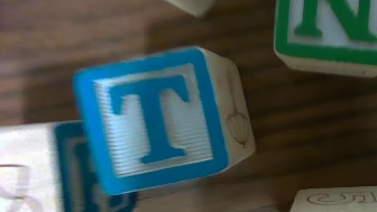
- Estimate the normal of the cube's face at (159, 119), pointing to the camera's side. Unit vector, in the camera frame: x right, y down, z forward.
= x=-0.34, y=0.00, z=-0.94
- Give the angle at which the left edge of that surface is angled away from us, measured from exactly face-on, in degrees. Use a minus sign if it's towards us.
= 23
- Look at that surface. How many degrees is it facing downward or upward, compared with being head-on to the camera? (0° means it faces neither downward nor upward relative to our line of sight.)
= 2° downward.
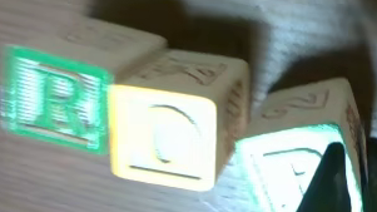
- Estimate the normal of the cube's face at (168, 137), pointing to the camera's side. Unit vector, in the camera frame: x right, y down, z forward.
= x=-0.42, y=0.42, z=-0.81
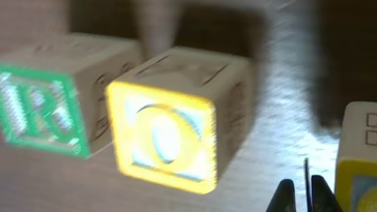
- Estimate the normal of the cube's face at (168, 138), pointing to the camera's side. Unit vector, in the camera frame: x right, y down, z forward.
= x=-0.47, y=0.42, z=-0.77
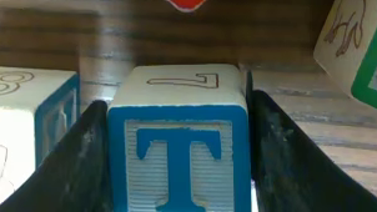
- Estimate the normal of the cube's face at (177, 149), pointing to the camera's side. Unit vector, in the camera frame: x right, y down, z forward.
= x=-0.05, y=0.31, z=-0.95
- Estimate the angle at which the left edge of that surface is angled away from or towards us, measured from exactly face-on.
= 4° away from us.
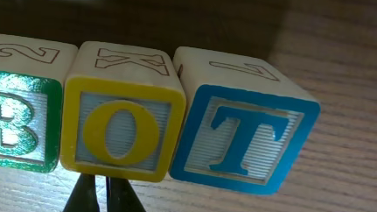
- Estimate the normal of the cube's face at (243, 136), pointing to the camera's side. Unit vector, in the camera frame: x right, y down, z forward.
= x=0.19, y=0.46, z=-0.87
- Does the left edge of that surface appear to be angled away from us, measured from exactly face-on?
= No.
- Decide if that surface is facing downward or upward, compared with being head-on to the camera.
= Downward.
